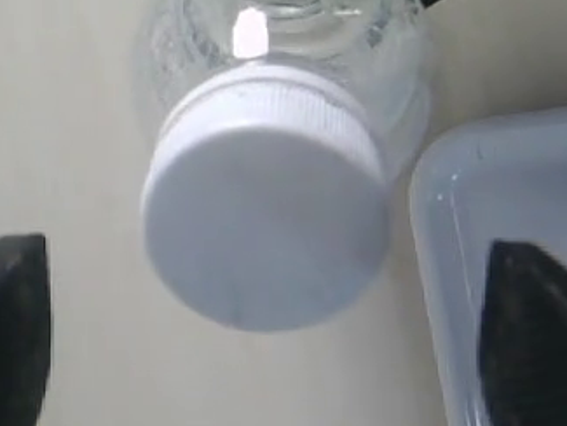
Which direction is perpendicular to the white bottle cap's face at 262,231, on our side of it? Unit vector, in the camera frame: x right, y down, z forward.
[-0.03, 0.52, -0.85]
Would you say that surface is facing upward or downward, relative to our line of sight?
down
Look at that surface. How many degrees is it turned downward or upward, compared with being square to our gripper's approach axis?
down by 2 deg
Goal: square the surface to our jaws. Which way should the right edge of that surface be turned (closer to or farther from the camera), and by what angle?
turn it farther from the camera by 3 deg
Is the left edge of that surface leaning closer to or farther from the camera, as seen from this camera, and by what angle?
farther by 4 deg
